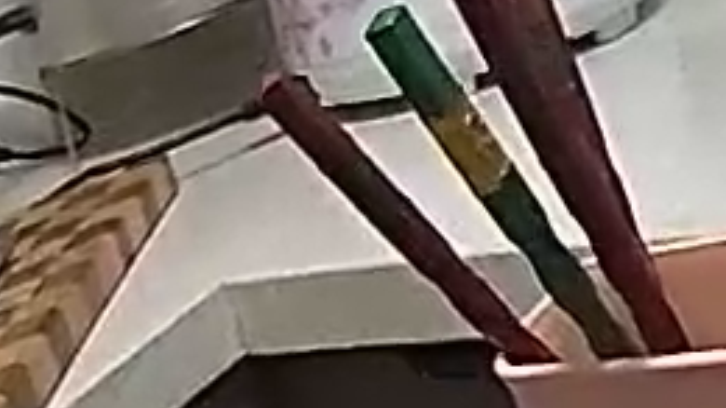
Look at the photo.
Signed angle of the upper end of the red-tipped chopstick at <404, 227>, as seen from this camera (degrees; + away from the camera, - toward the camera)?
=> -17
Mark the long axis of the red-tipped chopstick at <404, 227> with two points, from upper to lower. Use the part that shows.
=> <268, 80> and <543, 373>
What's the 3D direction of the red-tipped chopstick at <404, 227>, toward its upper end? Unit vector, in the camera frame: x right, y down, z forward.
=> [-0.68, -0.69, -0.26]
